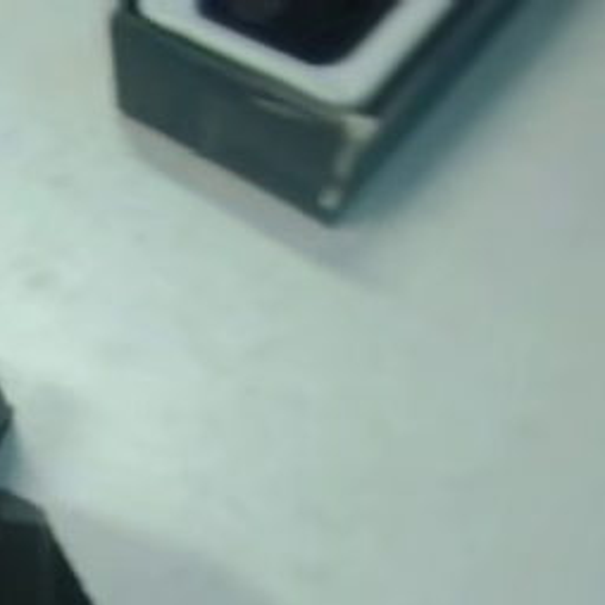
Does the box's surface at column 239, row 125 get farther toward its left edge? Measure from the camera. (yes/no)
yes

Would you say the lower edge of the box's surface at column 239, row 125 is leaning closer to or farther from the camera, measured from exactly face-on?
farther from the camera

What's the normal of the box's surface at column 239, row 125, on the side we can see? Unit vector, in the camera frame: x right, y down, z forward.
(-0.56, 0.63, -0.54)

